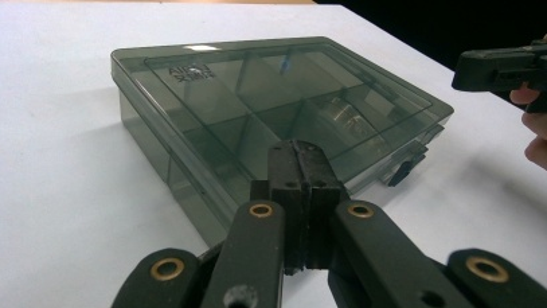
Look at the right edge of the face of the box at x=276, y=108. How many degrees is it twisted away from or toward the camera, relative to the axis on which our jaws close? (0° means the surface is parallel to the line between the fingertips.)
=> away by 17 degrees
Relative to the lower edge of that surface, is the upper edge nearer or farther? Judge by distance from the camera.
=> farther
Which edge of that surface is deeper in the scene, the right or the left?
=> right
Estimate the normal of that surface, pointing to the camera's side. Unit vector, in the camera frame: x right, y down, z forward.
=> x=0.32, y=-0.71, z=-0.63
